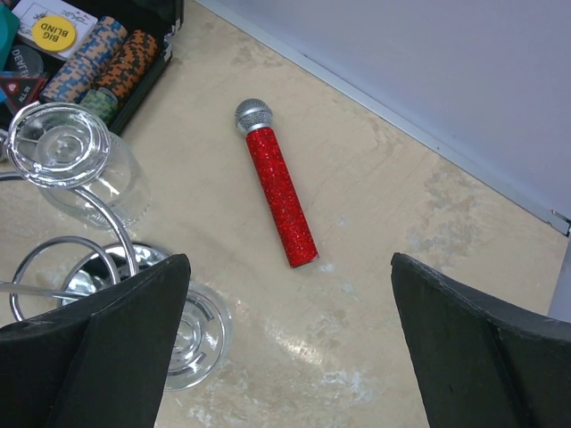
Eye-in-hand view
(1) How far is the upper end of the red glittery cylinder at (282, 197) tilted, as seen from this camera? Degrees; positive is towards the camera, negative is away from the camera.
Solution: -13
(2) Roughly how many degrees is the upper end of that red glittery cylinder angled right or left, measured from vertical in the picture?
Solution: Left by 19°
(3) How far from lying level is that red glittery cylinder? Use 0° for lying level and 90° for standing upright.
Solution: 2°
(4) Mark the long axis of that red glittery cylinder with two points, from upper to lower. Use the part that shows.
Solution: (258, 129) and (305, 263)
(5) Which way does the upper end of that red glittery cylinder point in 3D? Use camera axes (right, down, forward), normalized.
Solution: x=-0.33, y=-0.93, z=0.17
